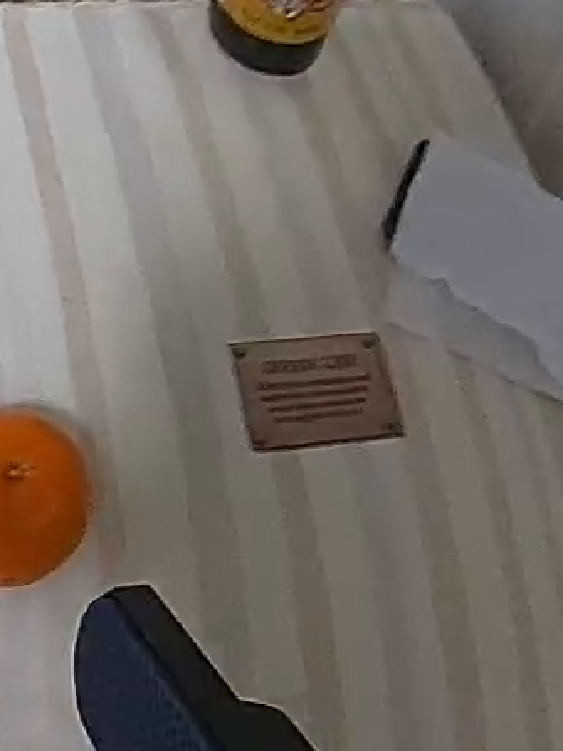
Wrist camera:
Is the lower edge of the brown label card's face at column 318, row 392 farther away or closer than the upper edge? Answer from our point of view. Closer
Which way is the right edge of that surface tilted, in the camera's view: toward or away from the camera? Away from the camera
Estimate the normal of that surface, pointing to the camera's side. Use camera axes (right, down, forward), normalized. (0.33, -0.45, -0.83)
